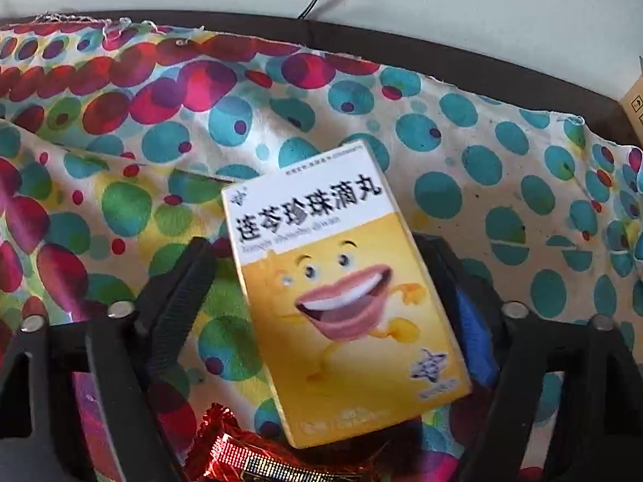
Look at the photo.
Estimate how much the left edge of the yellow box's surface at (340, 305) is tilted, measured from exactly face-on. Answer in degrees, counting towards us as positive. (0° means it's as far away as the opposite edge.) -7
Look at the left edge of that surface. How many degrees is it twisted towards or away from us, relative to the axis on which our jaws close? 12 degrees away from us
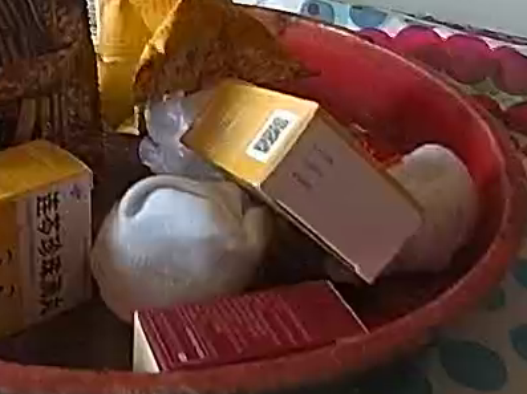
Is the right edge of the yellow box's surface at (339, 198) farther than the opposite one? yes
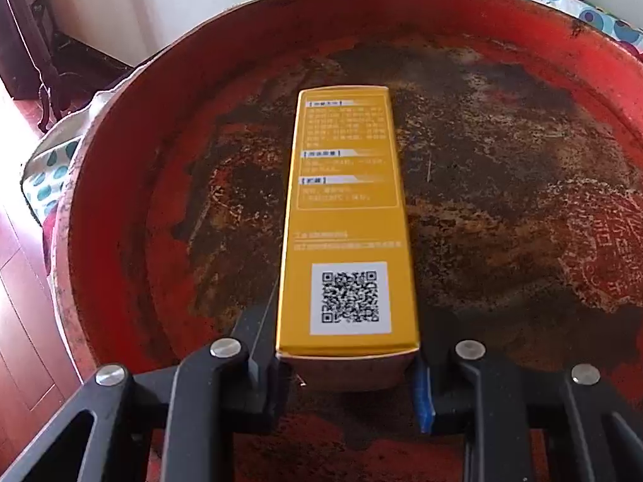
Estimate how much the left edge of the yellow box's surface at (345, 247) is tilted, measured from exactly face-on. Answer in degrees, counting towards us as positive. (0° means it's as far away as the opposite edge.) -3
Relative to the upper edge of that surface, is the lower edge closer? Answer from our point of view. yes
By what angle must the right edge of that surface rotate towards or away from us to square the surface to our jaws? turn it 3 degrees away from us
